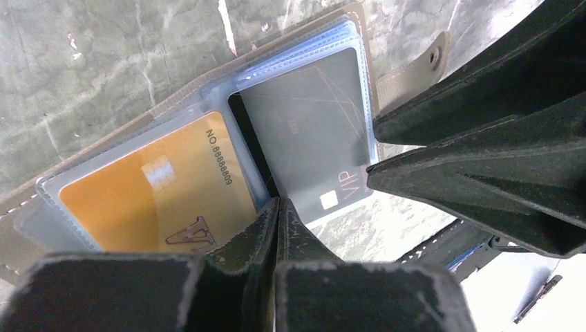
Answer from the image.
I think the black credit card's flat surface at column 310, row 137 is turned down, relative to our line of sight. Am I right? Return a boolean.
True

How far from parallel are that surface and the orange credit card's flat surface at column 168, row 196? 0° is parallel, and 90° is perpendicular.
4°.

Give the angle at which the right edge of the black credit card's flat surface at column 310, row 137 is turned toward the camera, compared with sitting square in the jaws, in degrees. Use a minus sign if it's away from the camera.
-26

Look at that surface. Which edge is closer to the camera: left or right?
The left edge.

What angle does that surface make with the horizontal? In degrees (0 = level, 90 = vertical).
5°.

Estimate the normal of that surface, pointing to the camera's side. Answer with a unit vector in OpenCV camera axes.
(0.43, 0.41, -0.80)

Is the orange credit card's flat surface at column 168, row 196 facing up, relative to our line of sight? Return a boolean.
False

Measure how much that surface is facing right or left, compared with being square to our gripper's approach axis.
Right by 29°.

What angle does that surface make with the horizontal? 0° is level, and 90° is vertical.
6°.

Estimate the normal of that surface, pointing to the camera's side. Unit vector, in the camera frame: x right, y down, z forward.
(0.44, 0.36, -0.83)

